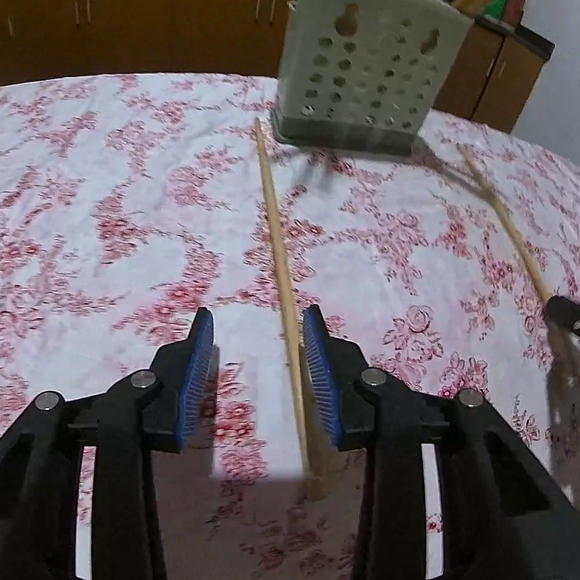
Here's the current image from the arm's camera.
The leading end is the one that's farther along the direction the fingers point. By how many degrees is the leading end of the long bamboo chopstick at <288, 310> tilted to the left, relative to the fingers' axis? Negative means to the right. 7
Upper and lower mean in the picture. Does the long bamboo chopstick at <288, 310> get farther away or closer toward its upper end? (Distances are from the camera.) Farther away
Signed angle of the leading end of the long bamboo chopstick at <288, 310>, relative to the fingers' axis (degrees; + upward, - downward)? 35
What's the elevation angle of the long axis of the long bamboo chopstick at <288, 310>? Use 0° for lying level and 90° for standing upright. 1°
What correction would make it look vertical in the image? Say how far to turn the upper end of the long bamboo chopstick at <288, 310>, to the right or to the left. Turn it right by 9°
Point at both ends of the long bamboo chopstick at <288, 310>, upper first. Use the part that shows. <255, 118> and <317, 499>
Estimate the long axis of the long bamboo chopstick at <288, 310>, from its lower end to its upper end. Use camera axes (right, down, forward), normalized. (-0.15, -0.86, 0.48)
